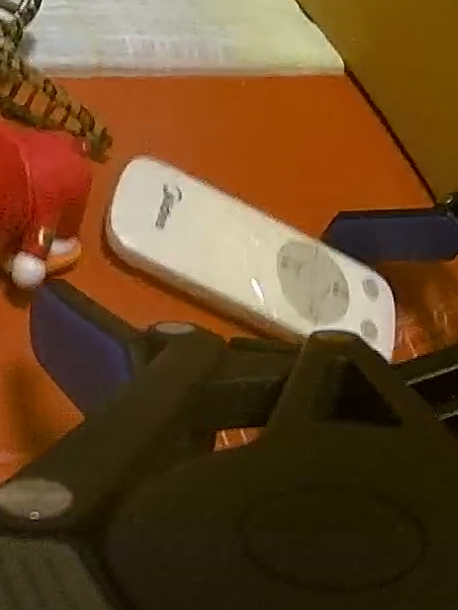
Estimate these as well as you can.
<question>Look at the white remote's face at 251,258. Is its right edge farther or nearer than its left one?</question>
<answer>farther</answer>
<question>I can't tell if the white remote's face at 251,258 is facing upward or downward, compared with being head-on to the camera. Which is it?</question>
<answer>up</answer>
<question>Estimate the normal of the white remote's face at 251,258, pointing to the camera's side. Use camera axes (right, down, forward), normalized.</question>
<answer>(0.49, -0.46, -0.74)</answer>
